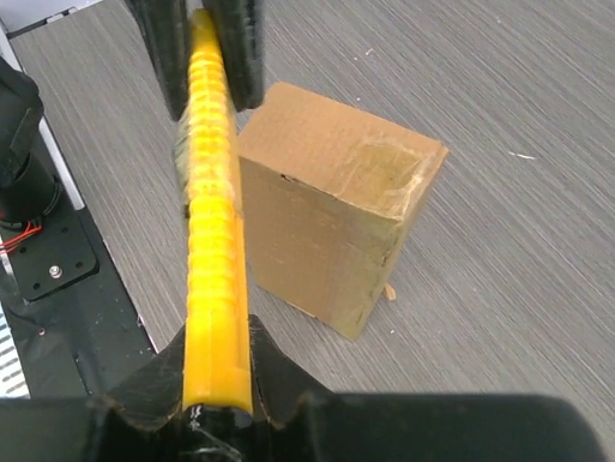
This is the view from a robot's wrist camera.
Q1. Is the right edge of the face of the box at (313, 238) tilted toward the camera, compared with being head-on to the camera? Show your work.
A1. Normal (right, down, forward): [-0.45, 0.77, -0.45]
Result: Yes

